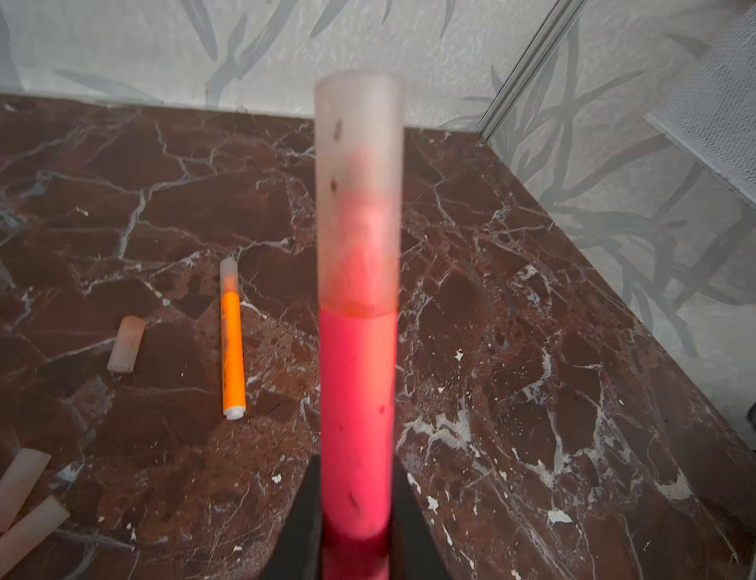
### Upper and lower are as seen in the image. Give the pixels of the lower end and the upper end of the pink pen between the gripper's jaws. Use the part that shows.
(357, 578) and (355, 71)

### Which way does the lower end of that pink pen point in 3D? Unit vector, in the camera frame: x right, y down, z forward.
[-0.01, 0.98, 0.20]

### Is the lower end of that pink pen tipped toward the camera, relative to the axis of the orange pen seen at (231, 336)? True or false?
false

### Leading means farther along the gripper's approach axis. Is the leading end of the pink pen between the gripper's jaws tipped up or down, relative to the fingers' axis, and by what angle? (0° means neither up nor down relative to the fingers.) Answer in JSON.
{"direction": "up", "degrees": 75}

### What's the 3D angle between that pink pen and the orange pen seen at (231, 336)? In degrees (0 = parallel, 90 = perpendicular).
45 degrees

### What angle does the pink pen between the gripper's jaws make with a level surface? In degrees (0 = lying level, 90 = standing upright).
44 degrees

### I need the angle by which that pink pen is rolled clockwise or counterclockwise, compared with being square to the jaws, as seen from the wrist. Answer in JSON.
{"direction": "none", "degrees": 0}

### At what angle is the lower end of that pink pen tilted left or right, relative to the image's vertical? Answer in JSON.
{"direction": "none", "degrees": 0}

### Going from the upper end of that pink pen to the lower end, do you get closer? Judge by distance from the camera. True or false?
false

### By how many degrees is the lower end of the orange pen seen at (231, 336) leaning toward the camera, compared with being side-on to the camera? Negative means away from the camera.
28

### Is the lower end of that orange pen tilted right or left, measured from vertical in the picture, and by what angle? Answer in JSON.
{"direction": "right", "degrees": 2}

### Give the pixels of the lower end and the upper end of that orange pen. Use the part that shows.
(235, 419) and (228, 257)

